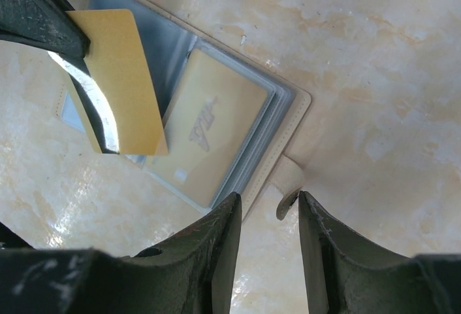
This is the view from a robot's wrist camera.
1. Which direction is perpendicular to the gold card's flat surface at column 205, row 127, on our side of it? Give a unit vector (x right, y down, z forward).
x=-0.39, y=0.18, z=-0.90
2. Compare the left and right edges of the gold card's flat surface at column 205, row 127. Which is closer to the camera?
Right.
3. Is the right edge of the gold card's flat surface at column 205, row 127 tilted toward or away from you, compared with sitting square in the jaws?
Toward.
